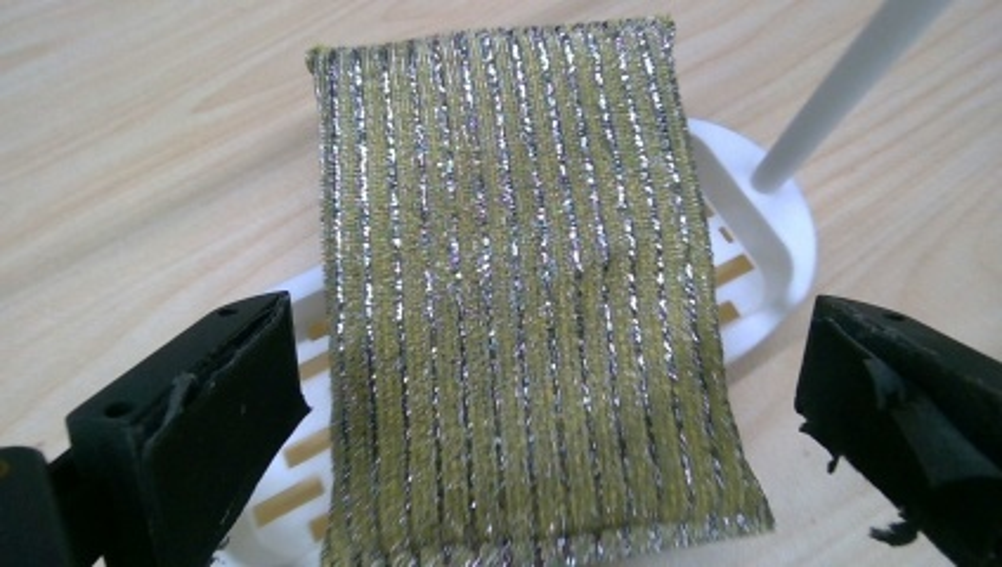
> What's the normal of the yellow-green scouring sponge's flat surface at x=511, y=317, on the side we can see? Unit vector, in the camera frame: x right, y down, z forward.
x=-0.01, y=-0.26, z=-0.96
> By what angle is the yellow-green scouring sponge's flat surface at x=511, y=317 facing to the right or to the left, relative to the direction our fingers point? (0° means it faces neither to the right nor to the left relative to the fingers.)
left by 1 degree
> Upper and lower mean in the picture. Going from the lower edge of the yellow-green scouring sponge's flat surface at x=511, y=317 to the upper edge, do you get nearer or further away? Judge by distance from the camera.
further away
